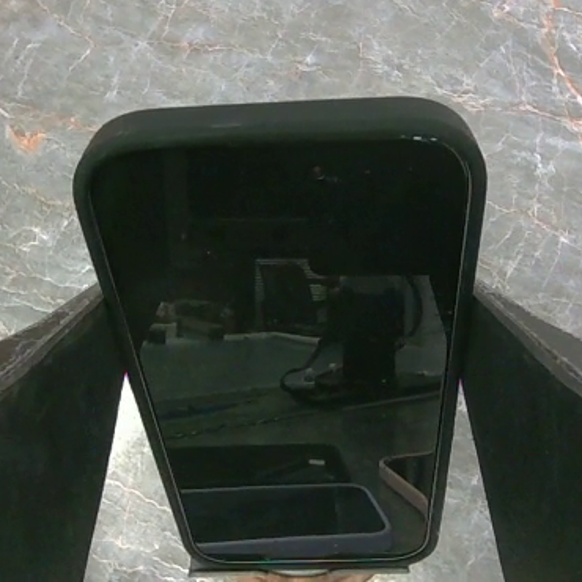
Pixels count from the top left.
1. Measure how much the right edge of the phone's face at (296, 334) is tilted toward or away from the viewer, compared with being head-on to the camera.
1 degree toward
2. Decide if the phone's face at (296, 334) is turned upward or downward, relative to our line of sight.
Down
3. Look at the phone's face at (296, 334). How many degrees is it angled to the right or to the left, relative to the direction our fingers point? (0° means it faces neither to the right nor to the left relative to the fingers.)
1 degree left
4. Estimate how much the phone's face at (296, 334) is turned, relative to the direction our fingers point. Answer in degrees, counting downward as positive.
-16
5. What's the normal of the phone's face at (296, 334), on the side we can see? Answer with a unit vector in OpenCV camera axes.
[-0.02, 0.65, -0.76]
